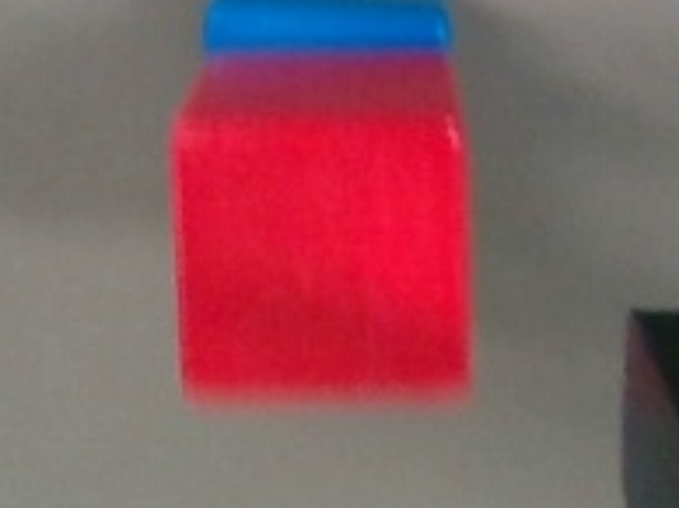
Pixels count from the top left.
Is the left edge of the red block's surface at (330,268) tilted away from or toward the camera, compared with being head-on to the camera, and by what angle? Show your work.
Normal (right, down, forward): (0.00, 0.33, -0.94)
Result: 0°
